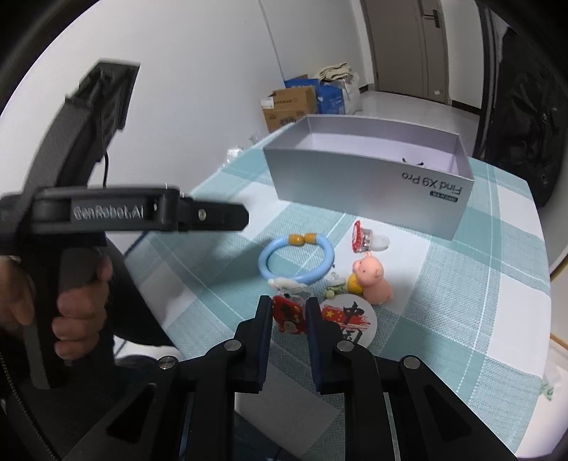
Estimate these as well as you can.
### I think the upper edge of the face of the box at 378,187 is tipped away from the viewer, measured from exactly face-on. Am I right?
no

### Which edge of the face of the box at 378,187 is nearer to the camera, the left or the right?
right

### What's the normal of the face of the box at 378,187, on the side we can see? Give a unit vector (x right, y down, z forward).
[-0.50, 0.69, -0.52]

